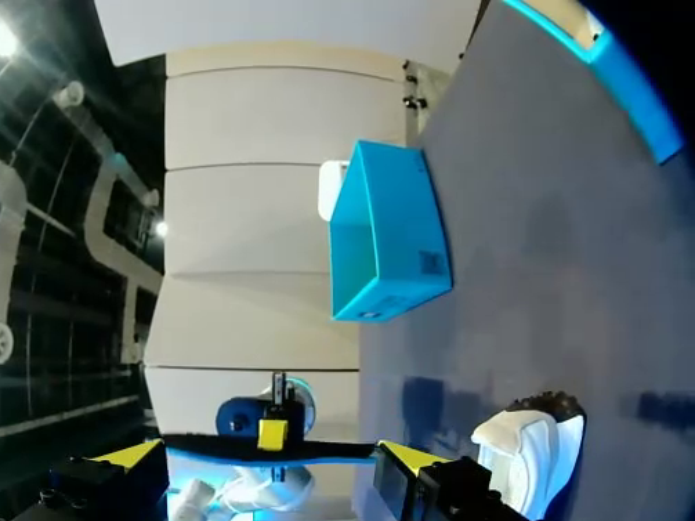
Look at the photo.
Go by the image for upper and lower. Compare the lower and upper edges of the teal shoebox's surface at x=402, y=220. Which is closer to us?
Lower
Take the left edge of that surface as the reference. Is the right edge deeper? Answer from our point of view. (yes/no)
Yes
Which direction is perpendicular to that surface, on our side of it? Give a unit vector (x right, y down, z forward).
x=0.26, y=-0.37, z=-0.89
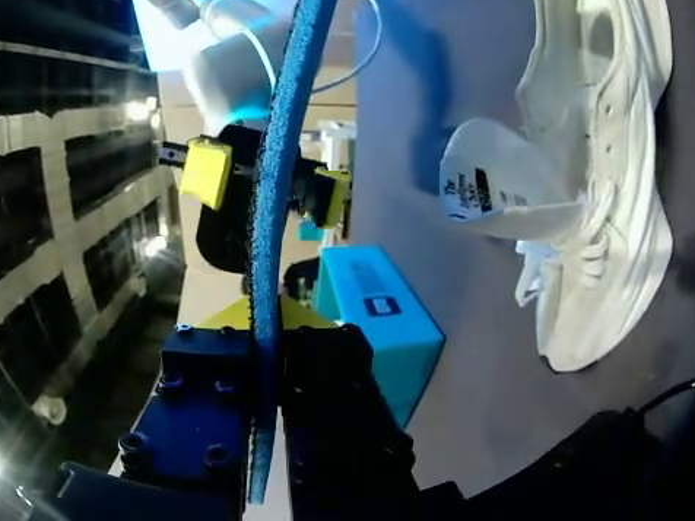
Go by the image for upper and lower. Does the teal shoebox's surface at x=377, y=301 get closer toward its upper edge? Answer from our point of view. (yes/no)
No
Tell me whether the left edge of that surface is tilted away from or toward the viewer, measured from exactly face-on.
Toward
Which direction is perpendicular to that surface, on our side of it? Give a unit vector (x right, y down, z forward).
x=0.09, y=-0.90, z=-0.42
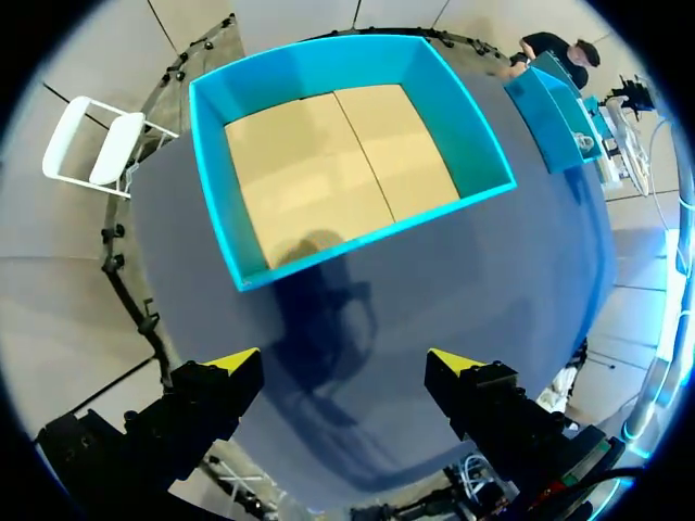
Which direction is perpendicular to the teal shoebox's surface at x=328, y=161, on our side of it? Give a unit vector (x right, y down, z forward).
x=0.14, y=0.01, z=-0.99
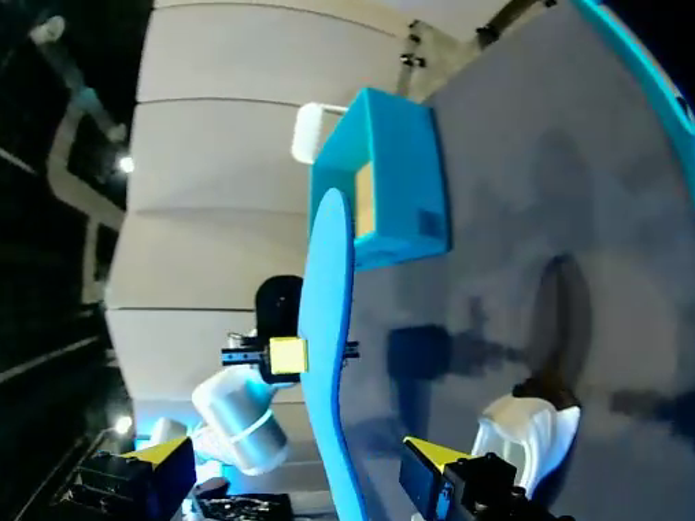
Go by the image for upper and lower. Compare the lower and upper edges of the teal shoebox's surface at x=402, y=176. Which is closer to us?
Lower
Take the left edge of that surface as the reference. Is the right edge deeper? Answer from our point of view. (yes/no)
Yes
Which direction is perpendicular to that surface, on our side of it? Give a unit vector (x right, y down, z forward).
x=0.40, y=-0.15, z=-0.90
